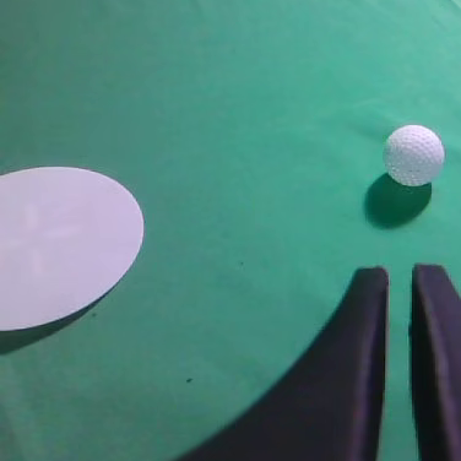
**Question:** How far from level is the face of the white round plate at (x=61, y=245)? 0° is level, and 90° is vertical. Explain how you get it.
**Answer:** Normal (right, down, forward): (-0.09, -0.61, -0.79)
Up: (-0.17, -0.63, -0.76)
Result: 5°.

